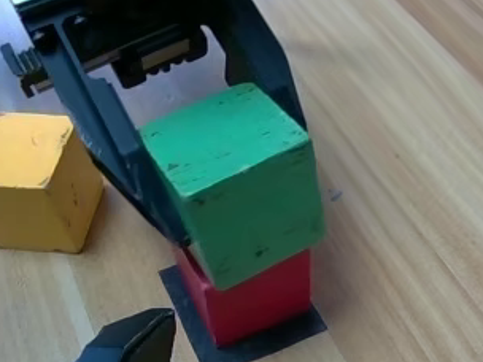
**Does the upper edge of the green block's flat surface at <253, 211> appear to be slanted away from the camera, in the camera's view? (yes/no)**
No.

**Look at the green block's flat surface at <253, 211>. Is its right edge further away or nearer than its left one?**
Further away.

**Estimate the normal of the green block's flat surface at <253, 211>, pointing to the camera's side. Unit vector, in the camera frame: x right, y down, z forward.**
x=0.42, y=0.53, z=-0.74

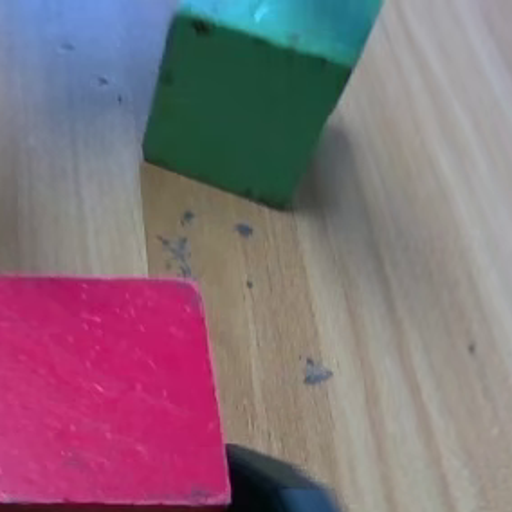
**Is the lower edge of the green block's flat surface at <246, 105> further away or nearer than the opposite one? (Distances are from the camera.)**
Further away.

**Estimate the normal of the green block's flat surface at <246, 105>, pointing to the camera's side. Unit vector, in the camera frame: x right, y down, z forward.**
x=-0.23, y=0.67, z=-0.71

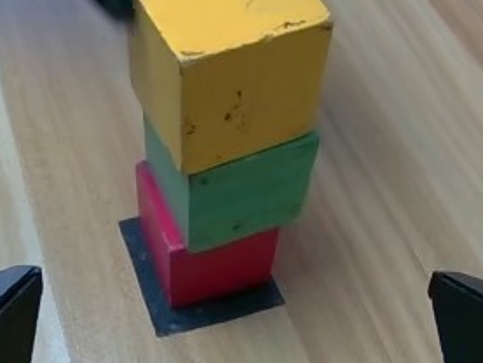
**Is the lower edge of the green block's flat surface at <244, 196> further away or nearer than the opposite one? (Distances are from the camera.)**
Further away.

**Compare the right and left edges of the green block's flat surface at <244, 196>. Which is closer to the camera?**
Left.

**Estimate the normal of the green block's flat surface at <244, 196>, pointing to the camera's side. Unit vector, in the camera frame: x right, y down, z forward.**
x=0.40, y=0.72, z=-0.56

